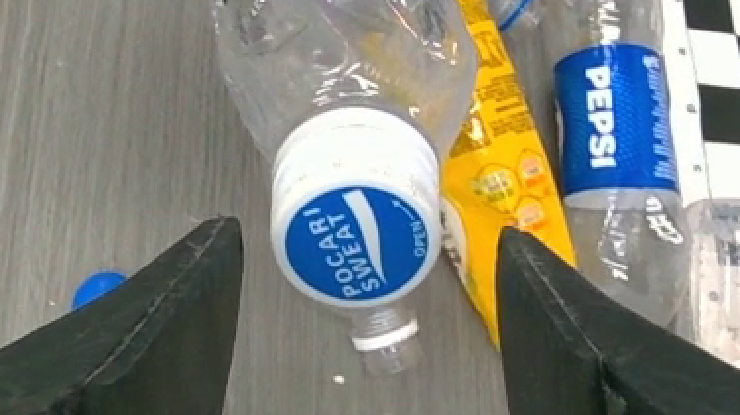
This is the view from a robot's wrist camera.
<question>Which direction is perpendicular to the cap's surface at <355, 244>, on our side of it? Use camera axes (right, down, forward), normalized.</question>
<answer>x=0.03, y=0.52, z=-0.85</answer>
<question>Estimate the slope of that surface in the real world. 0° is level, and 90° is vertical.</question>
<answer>47 deg</answer>
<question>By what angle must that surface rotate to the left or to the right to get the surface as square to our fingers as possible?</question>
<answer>turn it 2 deg left</answer>
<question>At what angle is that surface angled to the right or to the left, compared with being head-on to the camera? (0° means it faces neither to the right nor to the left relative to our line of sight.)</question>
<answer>1 deg right</answer>
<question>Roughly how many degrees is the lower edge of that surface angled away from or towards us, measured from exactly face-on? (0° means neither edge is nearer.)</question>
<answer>34 deg away</answer>
